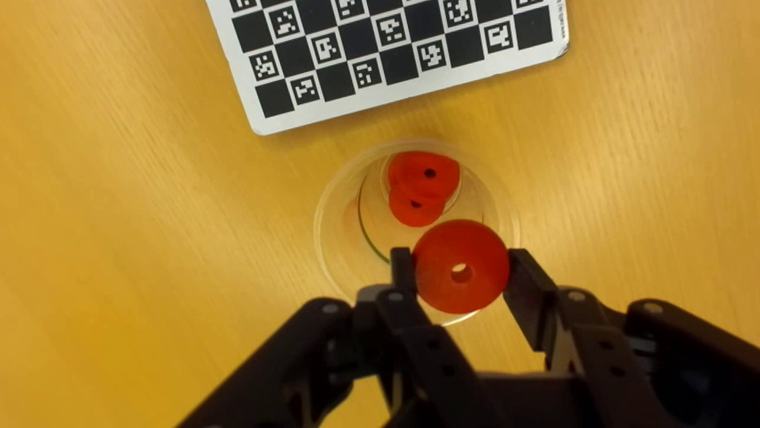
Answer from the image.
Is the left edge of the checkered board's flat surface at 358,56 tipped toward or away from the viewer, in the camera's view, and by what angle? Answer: 6 deg away from the viewer
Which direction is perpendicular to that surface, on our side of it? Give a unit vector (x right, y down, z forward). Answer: (-0.05, 0.32, -0.95)
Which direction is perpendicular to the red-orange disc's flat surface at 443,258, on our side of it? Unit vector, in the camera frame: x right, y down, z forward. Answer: (-0.03, 0.29, -0.96)
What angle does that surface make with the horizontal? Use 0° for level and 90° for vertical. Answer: 6 deg
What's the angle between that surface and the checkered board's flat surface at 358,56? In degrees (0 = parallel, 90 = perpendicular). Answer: 2 deg
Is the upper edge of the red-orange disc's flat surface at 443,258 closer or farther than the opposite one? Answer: closer
